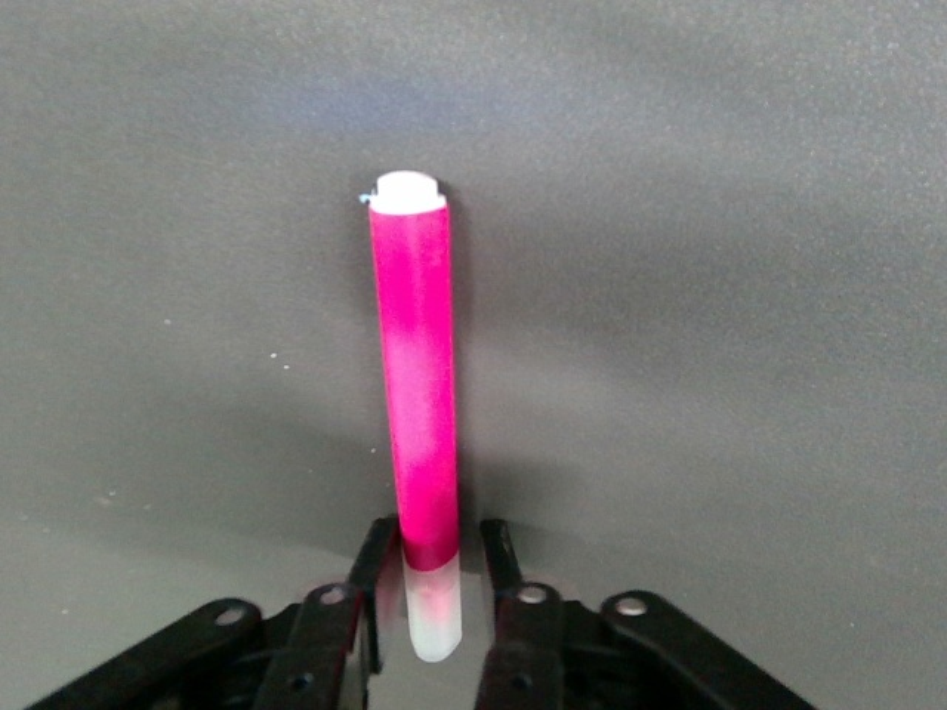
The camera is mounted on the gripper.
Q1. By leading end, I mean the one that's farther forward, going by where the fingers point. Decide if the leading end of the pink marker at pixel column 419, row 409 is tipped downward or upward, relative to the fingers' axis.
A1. down

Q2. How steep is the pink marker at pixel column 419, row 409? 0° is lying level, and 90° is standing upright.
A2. 1°

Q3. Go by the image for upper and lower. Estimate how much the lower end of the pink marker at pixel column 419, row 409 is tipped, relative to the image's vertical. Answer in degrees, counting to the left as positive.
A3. -4

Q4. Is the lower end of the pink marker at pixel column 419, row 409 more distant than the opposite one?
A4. yes

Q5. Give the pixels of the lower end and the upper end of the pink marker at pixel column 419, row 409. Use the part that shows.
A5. column 437, row 660 and column 402, row 171

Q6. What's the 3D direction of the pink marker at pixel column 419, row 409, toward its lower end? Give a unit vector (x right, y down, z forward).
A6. [0.02, 0.89, 0.45]

